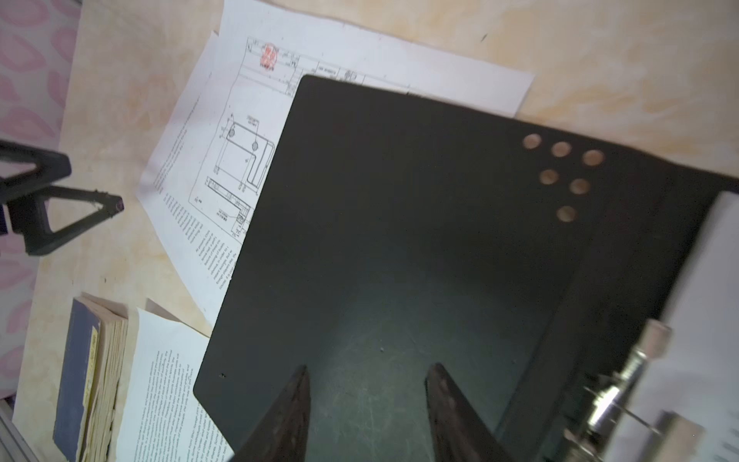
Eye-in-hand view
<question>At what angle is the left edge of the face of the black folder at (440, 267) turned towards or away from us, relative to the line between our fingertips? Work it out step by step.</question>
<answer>Normal (right, down, forward): [-0.41, -0.08, -0.91]
Line between the fingertips: [1.00, 0.00, 0.02]
Result: away by 25 deg</answer>
